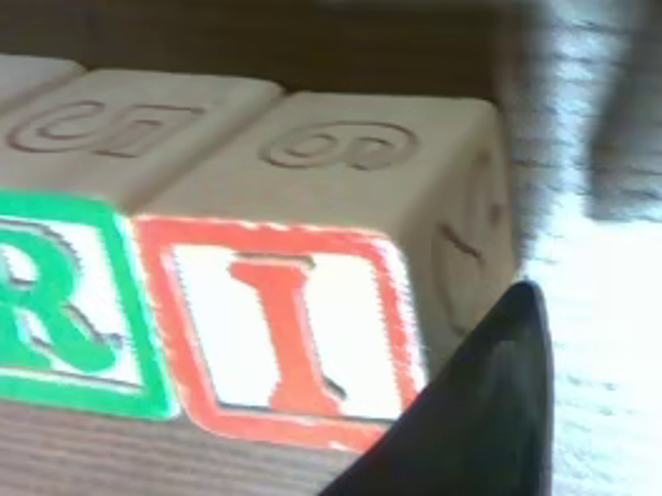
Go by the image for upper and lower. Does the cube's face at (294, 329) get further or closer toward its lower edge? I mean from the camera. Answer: further
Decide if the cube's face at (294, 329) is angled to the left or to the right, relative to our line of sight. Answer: to the left
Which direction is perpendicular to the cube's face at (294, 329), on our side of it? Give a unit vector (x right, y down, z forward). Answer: (-0.45, 0.53, -0.72)
